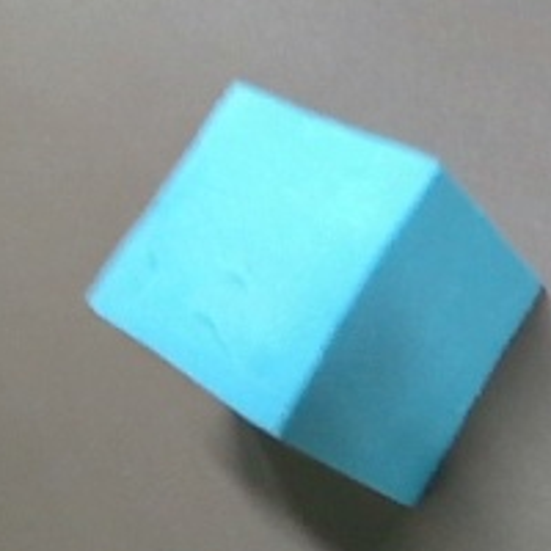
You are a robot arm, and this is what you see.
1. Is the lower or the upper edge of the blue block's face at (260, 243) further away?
Upper
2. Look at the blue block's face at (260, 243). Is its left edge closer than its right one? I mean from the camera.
Nope
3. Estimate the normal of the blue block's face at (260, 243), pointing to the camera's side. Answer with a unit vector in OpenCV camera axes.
[-0.51, -0.39, -0.77]
